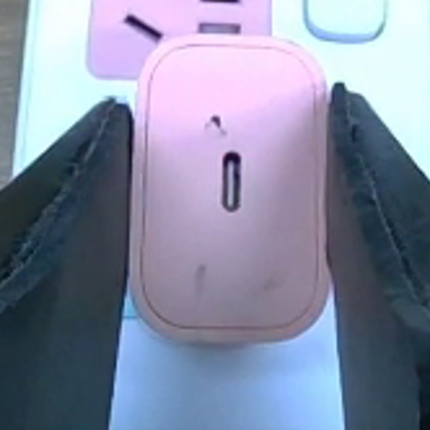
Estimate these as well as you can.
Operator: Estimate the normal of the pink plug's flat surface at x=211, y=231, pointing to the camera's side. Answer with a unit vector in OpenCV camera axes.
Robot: x=0.15, y=0.20, z=-0.97
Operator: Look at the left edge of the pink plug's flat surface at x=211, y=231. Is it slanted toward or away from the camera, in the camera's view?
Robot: Toward
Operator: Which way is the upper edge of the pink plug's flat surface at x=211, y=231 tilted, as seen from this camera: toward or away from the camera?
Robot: Toward
